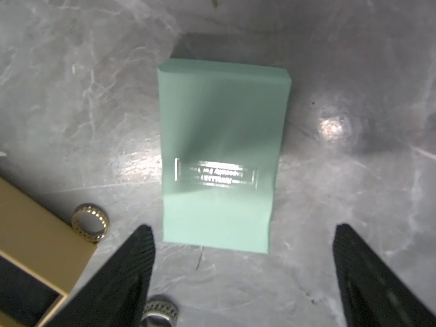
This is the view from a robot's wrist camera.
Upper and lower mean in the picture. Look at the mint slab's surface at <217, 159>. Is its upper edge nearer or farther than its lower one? nearer
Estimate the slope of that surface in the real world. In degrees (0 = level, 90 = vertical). 0 deg
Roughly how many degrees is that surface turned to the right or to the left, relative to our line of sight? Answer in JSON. {"direction": "left", "degrees": 8}
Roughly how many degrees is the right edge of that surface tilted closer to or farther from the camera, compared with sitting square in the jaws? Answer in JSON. {"direction": "closer", "degrees": 3}
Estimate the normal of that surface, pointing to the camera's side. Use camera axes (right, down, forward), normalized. (-0.11, 0.53, -0.84)
